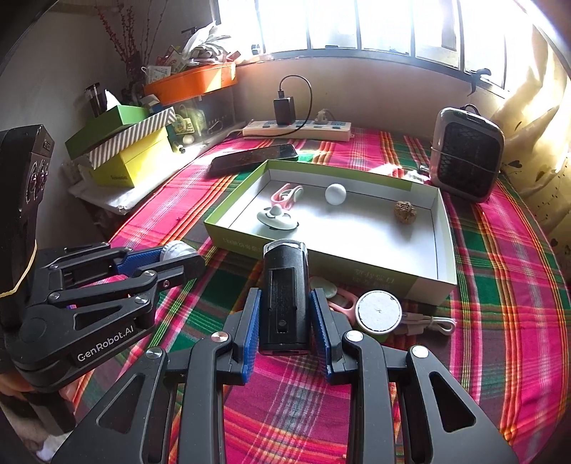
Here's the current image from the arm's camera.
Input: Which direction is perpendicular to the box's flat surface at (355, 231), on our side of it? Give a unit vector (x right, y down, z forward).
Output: (-0.10, -0.71, -0.69)
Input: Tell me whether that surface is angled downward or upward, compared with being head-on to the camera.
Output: up
